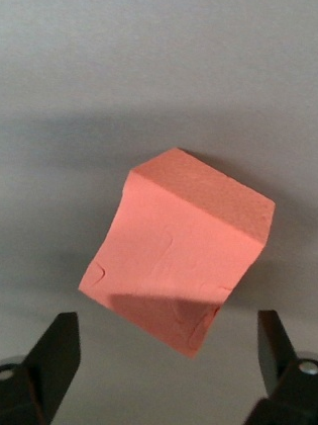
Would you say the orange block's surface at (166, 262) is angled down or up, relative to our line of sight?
down
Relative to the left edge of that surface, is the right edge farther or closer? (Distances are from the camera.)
closer
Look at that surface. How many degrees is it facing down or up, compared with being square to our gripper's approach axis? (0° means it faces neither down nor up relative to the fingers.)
down by 6 degrees
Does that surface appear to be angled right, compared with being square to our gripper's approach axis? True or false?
false
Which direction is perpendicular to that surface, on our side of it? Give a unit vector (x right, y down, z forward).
(-0.33, 0.28, -0.90)
